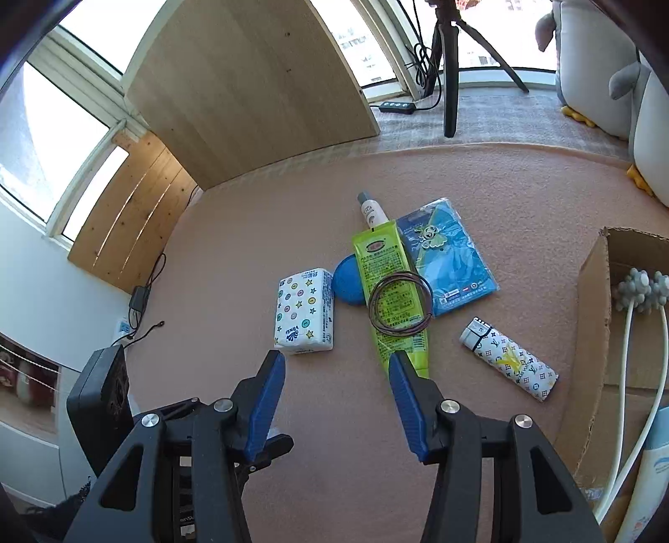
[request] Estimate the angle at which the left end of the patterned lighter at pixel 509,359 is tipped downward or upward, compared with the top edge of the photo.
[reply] up by 38 degrees
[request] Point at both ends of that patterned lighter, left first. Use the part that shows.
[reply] 466,326 and 550,391
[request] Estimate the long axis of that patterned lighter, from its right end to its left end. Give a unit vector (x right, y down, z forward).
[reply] [-0.58, -0.46, 0.67]
